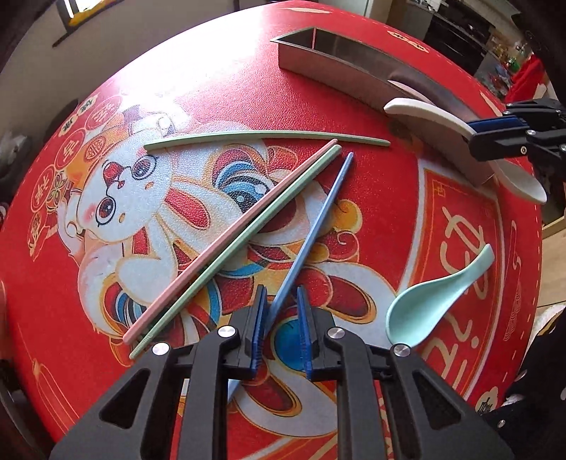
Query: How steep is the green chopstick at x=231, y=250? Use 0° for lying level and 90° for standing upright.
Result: 1 degree.
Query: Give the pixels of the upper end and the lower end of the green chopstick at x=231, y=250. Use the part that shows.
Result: x=340, y=146 and x=130, y=358
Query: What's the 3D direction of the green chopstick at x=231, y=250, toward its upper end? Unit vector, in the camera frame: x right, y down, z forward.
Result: [0.68, -0.69, 0.24]
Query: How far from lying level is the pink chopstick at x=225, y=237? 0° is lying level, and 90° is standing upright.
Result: 1 degree.
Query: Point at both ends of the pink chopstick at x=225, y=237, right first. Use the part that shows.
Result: x=337, y=139 and x=124, y=343
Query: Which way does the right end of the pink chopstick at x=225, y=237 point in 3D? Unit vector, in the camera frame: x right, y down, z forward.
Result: [0.69, -0.68, 0.27]
